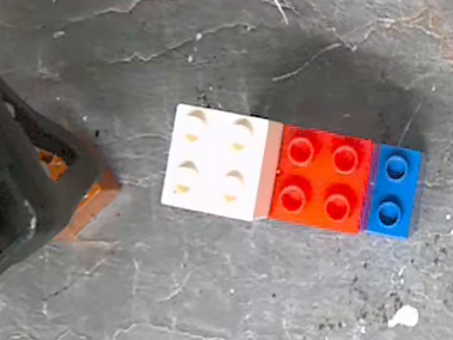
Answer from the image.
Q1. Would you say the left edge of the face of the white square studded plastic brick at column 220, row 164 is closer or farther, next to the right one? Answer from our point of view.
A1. farther

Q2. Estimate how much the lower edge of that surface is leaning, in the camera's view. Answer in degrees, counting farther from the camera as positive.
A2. -6

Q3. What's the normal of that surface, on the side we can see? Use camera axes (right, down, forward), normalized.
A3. x=-0.28, y=-0.09, z=-0.96

